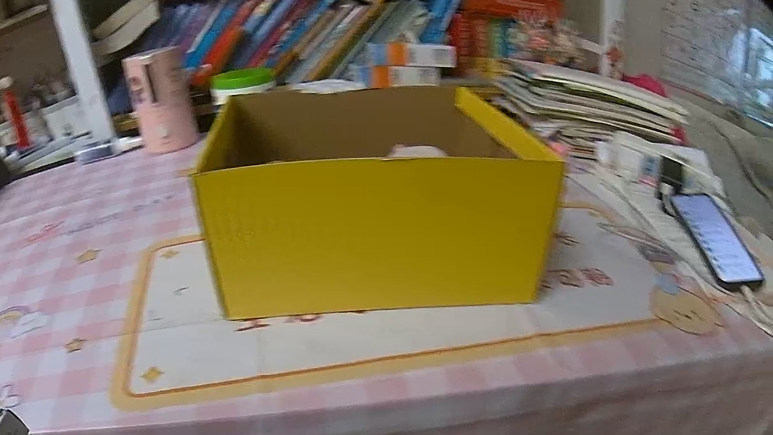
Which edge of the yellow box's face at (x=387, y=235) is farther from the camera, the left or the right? Right.
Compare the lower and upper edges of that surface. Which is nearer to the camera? Upper.
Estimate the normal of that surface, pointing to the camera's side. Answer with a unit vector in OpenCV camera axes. x=0.17, y=0.48, z=-0.86
